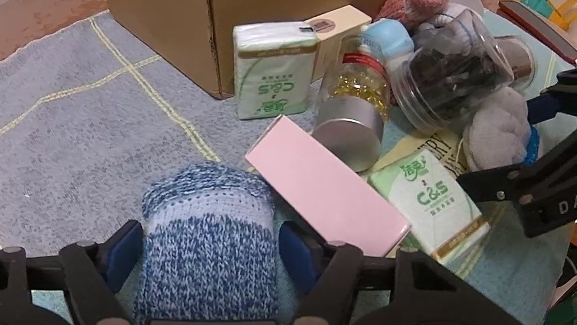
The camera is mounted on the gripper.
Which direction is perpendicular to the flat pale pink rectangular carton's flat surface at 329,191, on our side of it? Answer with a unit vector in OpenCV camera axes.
[-0.31, -0.39, -0.87]

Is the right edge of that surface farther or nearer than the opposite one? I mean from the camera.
Nearer.

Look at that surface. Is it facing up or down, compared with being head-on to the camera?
Up.

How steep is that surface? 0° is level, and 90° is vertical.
28 deg.

